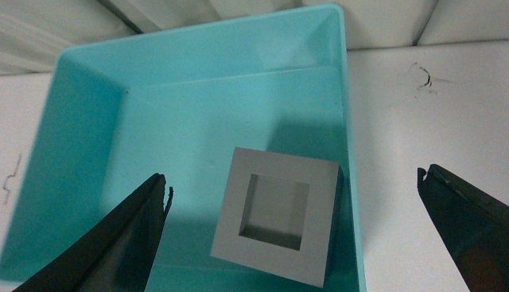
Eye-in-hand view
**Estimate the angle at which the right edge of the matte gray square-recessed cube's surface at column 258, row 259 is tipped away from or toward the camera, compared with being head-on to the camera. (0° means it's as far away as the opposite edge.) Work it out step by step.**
Normal (right, down, forward): x=-0.30, y=-0.25, z=-0.92
Result: Toward by 17 degrees.

